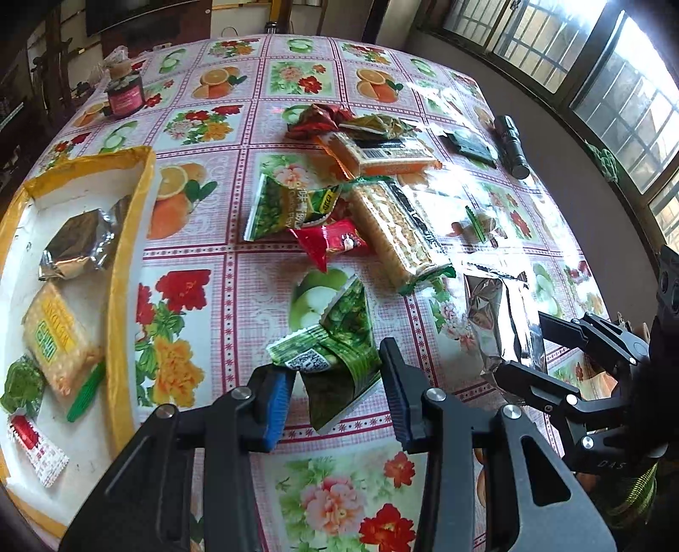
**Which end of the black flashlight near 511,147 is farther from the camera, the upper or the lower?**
The upper end.

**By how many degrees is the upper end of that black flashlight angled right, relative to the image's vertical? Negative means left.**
-18

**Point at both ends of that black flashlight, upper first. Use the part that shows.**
499,115 and 521,180

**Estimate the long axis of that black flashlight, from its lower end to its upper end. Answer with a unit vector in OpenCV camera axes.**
[0.19, -0.93, 0.31]

